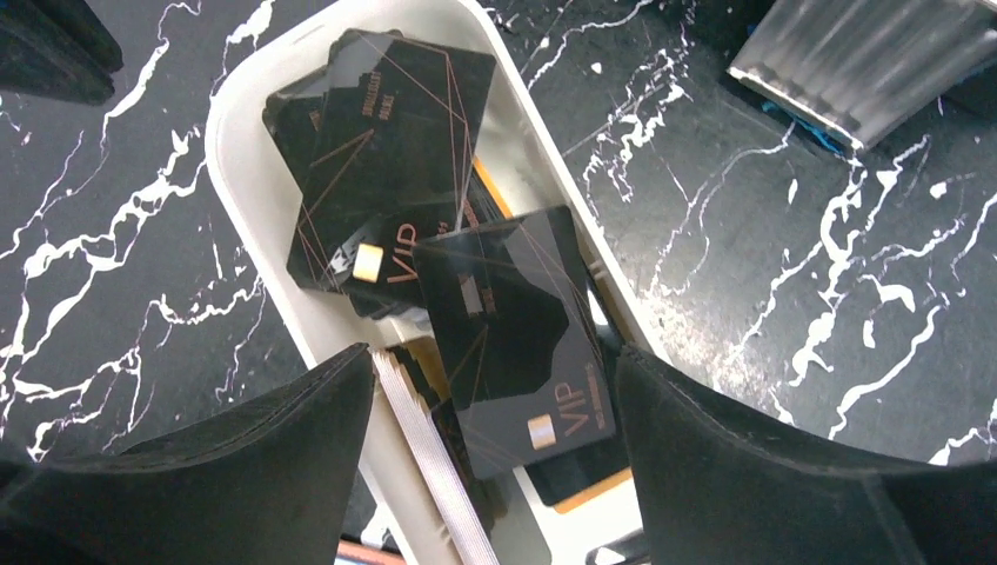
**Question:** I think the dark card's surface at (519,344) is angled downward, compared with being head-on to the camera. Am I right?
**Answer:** yes

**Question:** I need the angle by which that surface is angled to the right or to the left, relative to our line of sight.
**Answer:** 12 degrees right

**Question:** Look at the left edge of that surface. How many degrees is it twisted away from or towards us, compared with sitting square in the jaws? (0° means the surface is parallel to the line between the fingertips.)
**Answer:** 8 degrees towards

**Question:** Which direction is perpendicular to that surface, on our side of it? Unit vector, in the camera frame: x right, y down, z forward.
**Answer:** [0.16, 0.15, -0.98]

